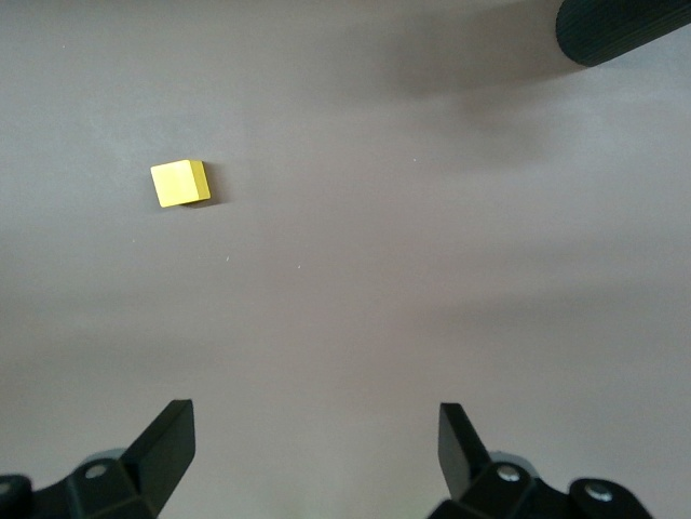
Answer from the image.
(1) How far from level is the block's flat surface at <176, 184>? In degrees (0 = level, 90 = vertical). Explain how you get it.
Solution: Normal (right, down, forward): [0.00, 0.16, -0.99]
Up: [-0.02, 0.19, -0.98]
Result: 2 deg
